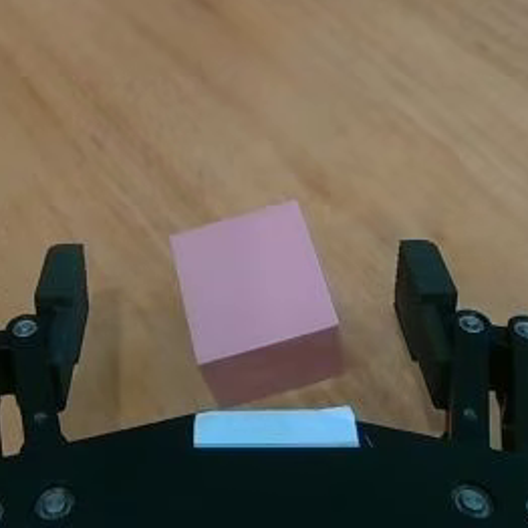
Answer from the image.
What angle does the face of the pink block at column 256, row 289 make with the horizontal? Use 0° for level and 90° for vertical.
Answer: 1°
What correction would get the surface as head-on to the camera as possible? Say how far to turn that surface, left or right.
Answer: Turn it 6° right
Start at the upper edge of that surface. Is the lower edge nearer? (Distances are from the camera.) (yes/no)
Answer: Yes
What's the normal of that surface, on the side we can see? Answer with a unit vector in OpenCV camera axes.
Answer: (-0.09, -0.40, -0.91)
